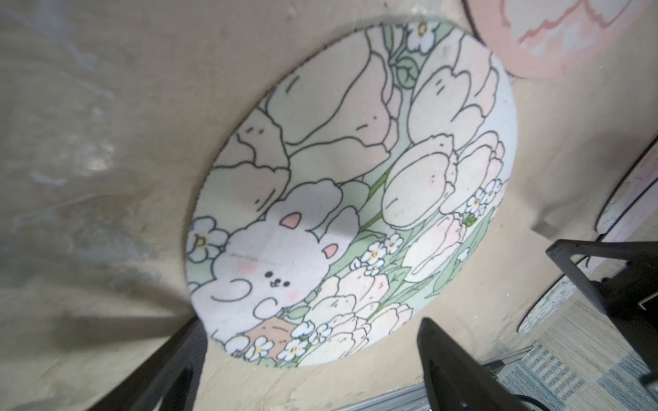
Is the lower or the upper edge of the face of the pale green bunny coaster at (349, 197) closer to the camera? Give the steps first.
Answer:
Normal (right, down, forward): [0.41, 0.50, -0.76]
Result: upper
